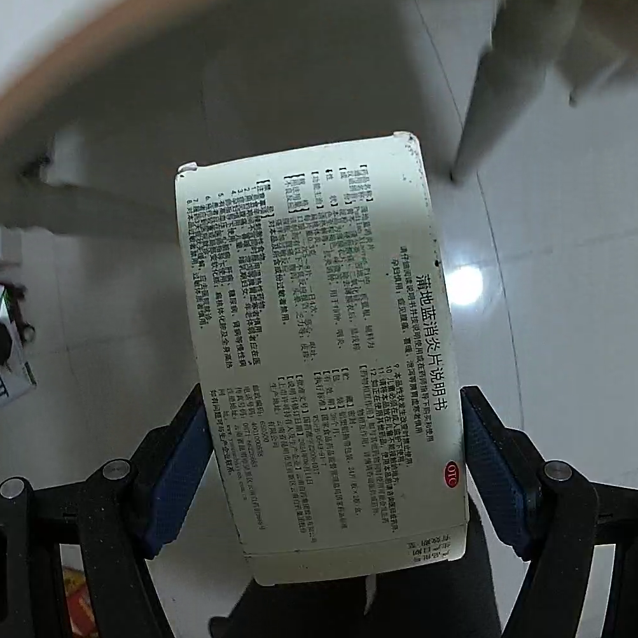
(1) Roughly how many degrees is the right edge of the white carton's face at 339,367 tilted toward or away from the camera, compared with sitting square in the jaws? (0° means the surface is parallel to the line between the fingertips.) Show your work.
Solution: Normal (right, down, forward): x=-0.05, y=0.04, z=-1.00
Line between the fingertips: x=1.00, y=0.00, z=-0.04
Result: Toward by 1 deg
